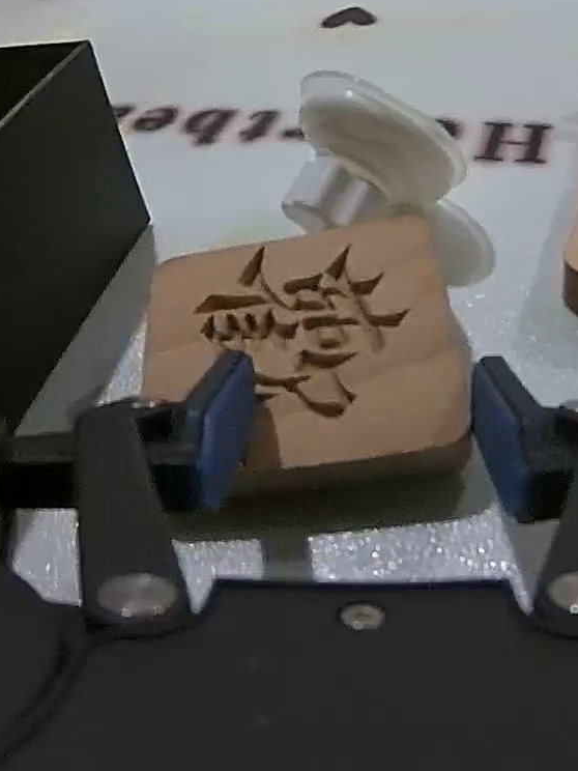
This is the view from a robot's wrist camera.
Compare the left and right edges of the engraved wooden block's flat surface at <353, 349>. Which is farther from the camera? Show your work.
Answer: Normal (right, down, forward): x=-0.31, y=-0.46, z=-0.83
Result: The left edge.
